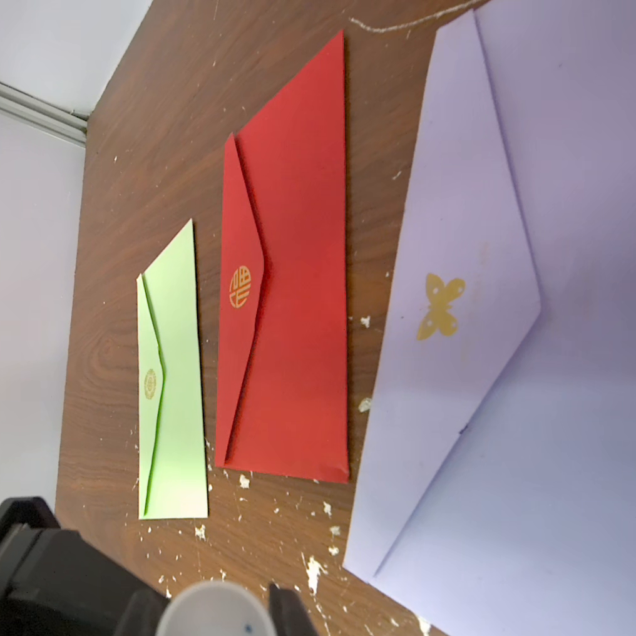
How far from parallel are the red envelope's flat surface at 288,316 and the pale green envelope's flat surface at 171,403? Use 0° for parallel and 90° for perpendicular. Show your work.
Normal (right, down, forward): [-0.66, -0.21, -0.72]
Other normal: [-0.67, -0.21, -0.71]
Result: 0°
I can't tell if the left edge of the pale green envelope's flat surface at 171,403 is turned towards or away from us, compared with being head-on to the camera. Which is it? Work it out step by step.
Normal (right, down, forward): [-0.67, -0.21, -0.71]
Result: away from us
